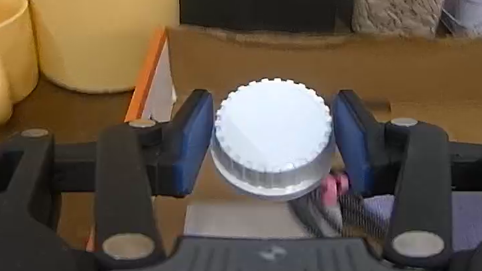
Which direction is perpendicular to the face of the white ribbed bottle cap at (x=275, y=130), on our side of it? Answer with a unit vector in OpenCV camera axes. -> [-0.08, -0.54, -0.84]
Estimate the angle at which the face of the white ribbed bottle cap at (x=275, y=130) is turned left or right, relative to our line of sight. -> Left by 2°.
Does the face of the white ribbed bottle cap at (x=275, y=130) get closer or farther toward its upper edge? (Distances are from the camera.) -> Farther.
